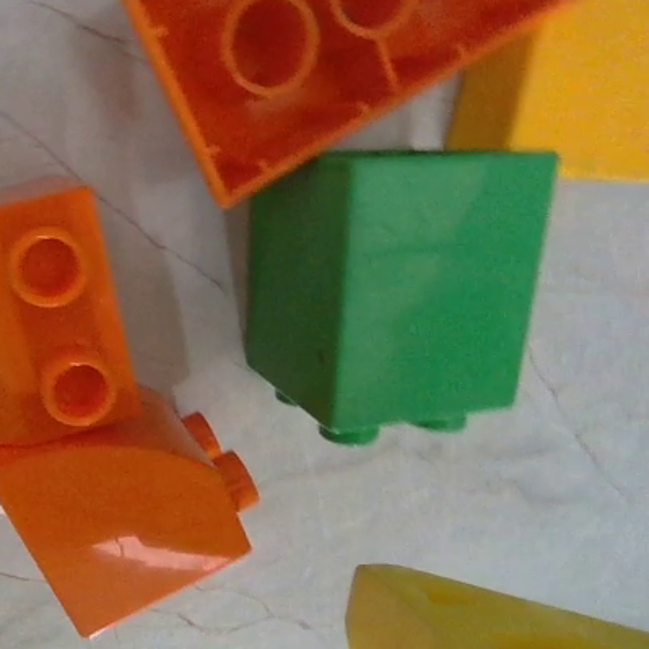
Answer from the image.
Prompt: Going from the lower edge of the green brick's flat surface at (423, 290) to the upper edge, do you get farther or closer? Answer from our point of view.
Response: closer

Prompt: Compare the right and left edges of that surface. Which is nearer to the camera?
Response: left

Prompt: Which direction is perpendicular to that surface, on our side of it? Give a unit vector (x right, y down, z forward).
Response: [0.47, 0.26, -0.84]

